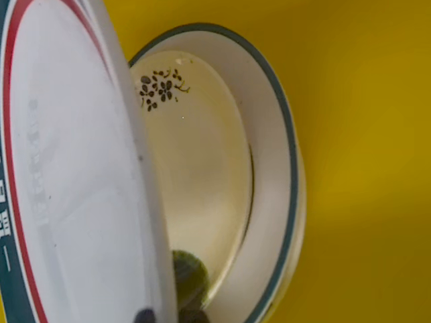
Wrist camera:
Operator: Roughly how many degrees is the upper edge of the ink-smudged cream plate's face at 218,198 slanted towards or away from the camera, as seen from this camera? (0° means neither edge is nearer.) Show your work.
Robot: Normal (right, down, forward): [-0.66, -0.15, -0.74]
Result: 7 deg away from the camera
